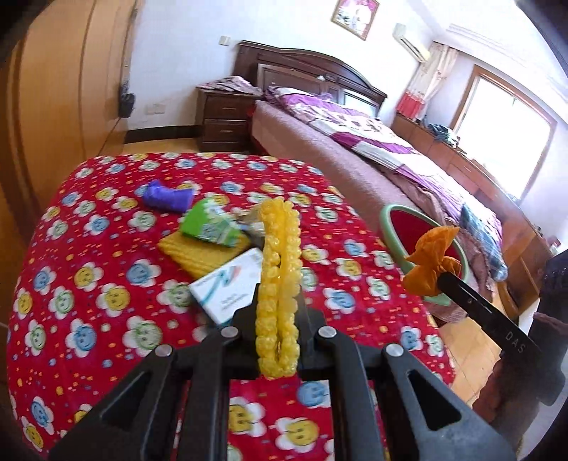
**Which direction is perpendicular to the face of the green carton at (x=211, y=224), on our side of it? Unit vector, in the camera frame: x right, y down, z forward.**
(0.41, -0.25, -0.88)

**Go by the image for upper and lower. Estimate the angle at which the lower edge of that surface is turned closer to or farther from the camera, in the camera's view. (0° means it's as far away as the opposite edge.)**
Closer by 16°.

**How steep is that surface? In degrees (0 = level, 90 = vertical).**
32°.

